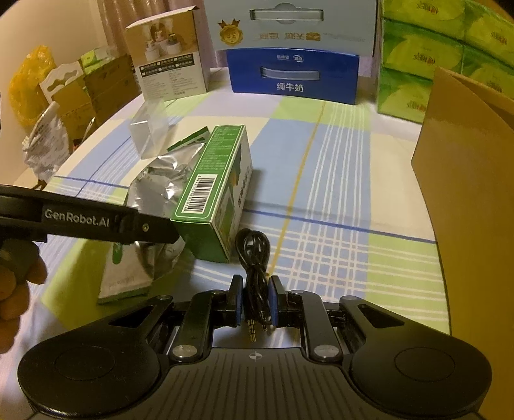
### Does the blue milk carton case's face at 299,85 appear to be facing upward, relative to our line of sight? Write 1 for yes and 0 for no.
0

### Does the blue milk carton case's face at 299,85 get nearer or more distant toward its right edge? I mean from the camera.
nearer

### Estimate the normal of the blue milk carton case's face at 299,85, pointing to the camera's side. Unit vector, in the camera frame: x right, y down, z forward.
(-0.34, 0.70, -0.62)

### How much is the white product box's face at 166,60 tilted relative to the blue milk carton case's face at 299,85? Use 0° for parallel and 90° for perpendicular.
24 degrees

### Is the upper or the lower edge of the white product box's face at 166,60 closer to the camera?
upper

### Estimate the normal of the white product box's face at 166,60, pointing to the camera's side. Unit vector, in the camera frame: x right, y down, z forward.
(0.07, 0.75, -0.65)

